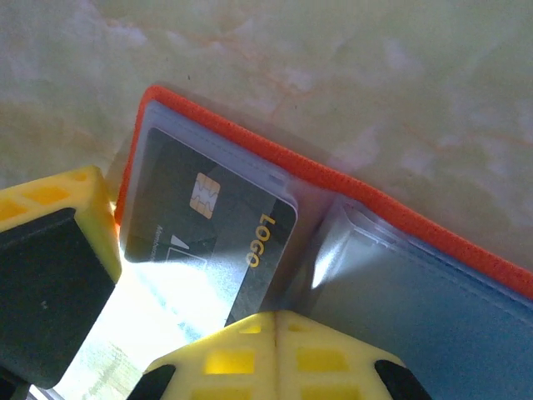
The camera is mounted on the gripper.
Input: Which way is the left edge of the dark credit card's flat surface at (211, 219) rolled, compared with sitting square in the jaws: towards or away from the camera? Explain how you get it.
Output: Normal (right, down, forward): x=-0.47, y=0.20, z=-0.86
Line between the fingertips: x=1.00, y=-0.03, z=-0.02
Result: Away from the camera
